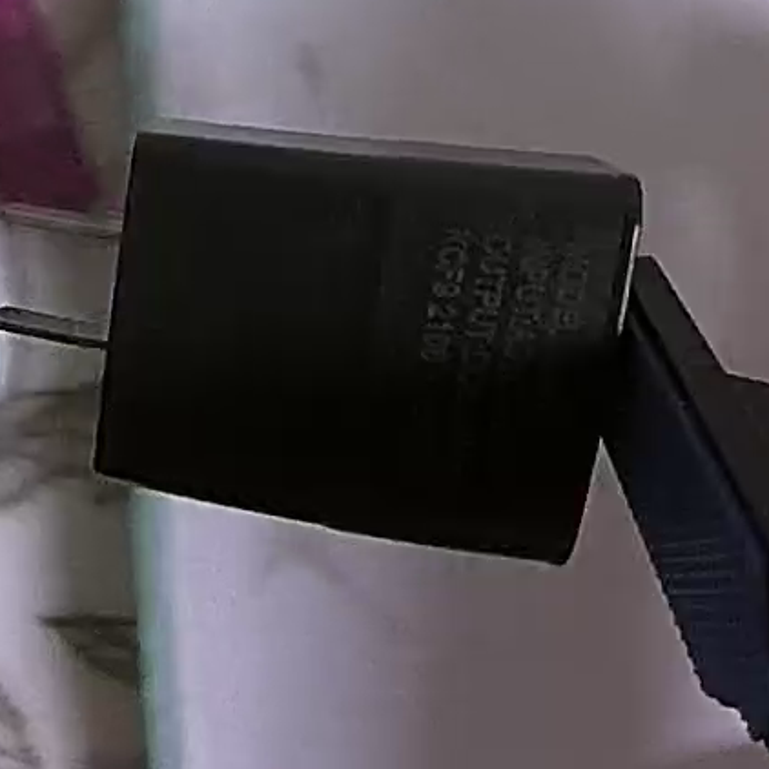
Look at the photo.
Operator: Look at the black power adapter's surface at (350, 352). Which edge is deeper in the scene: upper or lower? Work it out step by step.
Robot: Normal (right, down, forward): [-0.05, 0.26, -0.97]
Result: Lower.
